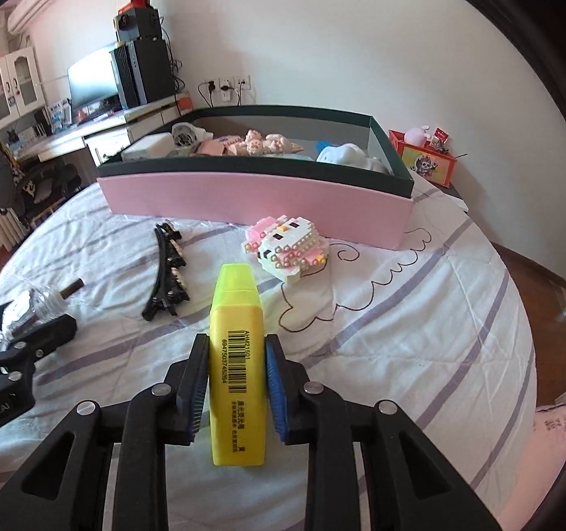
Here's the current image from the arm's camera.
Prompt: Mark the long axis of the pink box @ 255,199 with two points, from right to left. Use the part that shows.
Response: 410,225 and 97,196

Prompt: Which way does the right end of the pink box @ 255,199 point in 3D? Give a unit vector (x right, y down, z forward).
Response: [0.98, 0.17, -0.14]

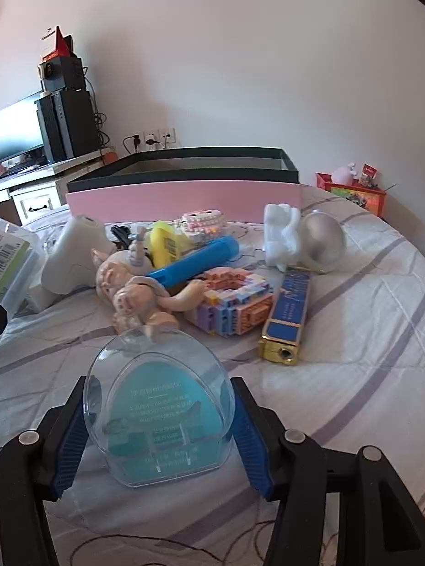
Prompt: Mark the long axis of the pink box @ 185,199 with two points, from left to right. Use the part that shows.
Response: 68,214 and 303,197

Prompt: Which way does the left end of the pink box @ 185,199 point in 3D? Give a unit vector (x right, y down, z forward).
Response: [-0.98, -0.02, 0.20]

